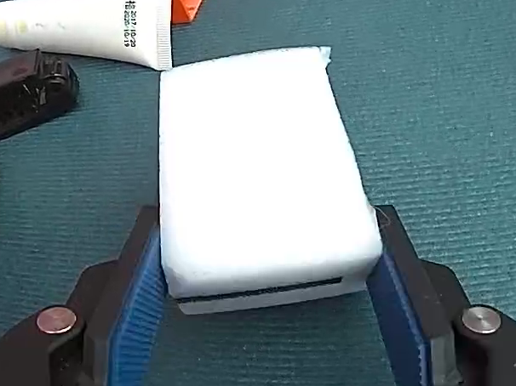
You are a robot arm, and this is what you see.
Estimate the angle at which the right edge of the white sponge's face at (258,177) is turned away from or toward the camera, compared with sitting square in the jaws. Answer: toward the camera by 4°
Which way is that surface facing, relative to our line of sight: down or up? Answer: up
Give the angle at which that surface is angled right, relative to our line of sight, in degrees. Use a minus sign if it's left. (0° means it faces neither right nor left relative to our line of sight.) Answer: -5
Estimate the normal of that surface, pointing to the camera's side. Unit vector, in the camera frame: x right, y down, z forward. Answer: (-0.08, -0.50, -0.86)
